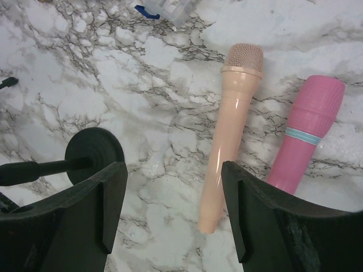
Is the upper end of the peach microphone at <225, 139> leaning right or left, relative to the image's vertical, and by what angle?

15° right

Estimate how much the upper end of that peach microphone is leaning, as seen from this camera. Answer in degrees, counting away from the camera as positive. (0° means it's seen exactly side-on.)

-10

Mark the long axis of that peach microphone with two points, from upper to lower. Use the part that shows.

<250, 44> and <201, 231>

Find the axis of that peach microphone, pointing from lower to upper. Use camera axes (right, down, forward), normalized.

[0.21, -0.96, -0.18]

